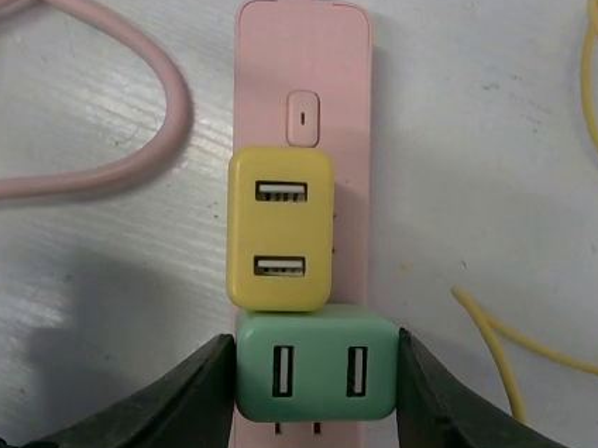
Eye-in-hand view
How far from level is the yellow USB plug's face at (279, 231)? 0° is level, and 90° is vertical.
7 deg
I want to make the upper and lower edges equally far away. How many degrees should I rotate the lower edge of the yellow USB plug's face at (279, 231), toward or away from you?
turn it 2 deg away from me
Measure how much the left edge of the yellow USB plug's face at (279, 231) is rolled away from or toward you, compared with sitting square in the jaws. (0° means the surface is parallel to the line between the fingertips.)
7 deg toward me
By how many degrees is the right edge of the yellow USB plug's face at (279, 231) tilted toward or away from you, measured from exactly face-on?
0 deg
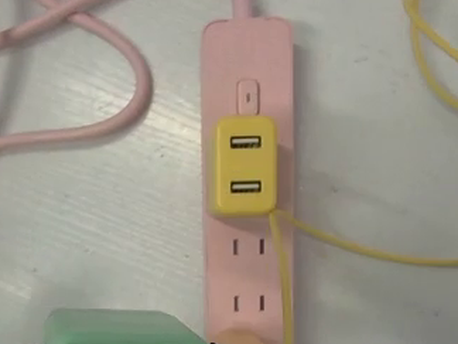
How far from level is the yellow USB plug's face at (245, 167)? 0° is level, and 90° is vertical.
10 deg
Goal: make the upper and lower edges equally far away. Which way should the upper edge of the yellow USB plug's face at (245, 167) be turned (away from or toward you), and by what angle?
turn it 6 deg toward me
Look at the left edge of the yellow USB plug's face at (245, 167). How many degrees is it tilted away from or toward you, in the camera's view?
6 deg toward me
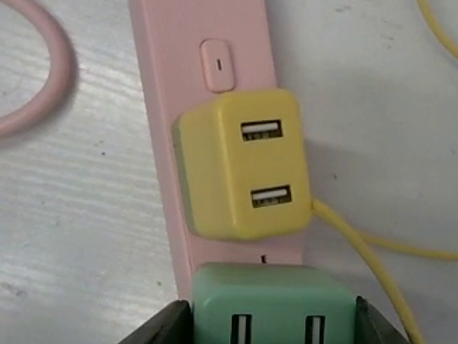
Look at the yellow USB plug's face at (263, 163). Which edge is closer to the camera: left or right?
the left edge
